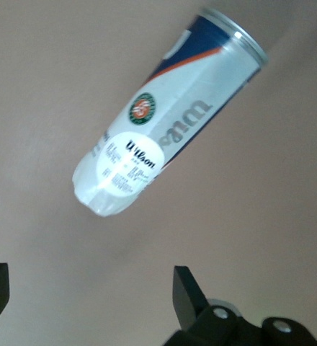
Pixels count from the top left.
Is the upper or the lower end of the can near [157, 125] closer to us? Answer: The upper end
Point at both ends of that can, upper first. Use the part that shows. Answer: [242, 28] and [86, 207]
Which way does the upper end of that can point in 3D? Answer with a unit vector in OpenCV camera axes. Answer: x=0.66, y=-0.70, z=-0.29
